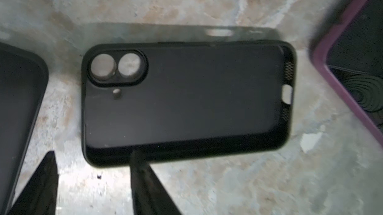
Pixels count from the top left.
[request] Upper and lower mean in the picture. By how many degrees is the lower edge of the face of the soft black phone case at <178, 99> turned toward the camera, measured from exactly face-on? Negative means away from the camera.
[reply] -21
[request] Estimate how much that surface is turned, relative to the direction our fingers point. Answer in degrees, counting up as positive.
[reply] 21
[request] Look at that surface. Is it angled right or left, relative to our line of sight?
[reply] right
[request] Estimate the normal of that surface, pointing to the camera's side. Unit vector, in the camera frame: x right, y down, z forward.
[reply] [0.51, 0.34, -0.79]
